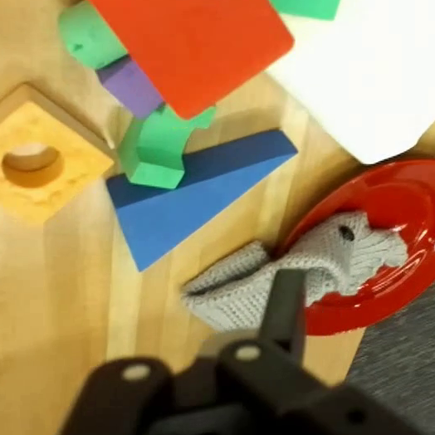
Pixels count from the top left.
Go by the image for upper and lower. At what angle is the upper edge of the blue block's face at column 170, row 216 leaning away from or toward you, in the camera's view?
39 degrees toward
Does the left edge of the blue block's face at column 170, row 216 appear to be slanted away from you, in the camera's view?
No
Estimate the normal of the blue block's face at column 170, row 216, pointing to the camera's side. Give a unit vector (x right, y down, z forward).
(0.30, 0.61, -0.73)
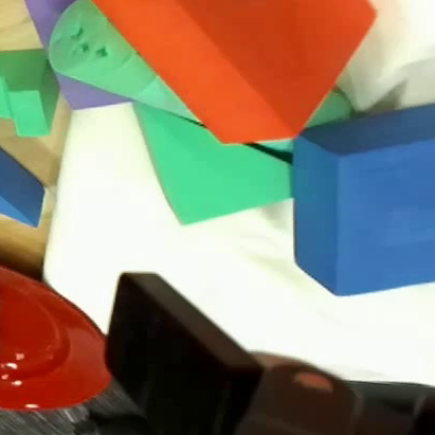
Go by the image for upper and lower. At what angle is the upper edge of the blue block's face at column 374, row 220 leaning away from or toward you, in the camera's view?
35 degrees toward
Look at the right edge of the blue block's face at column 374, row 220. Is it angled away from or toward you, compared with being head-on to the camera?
Away
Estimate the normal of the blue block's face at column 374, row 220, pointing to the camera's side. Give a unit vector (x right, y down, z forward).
(0.22, 0.54, -0.81)
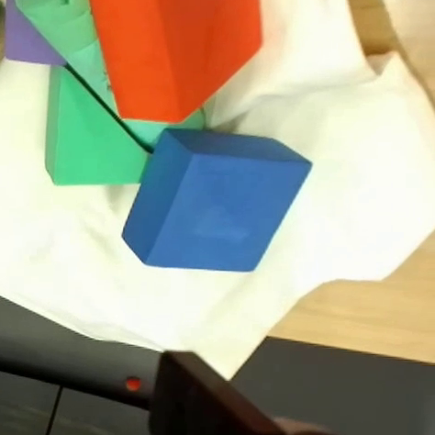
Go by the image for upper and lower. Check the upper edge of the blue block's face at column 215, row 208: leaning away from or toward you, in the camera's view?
Toward
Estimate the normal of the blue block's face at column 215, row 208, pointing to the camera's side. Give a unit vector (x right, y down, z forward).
(0.28, 0.56, -0.78)
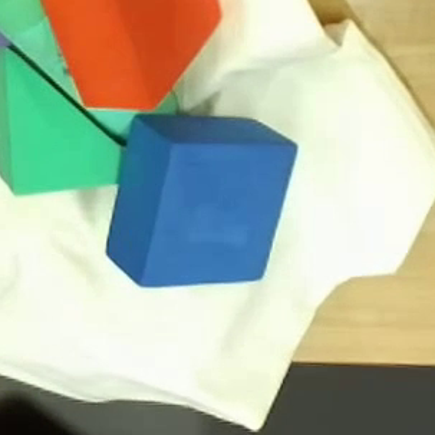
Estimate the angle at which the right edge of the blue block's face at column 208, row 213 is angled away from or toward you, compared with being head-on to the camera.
24 degrees away
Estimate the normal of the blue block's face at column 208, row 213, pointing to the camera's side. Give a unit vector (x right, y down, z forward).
(0.36, 0.50, -0.79)
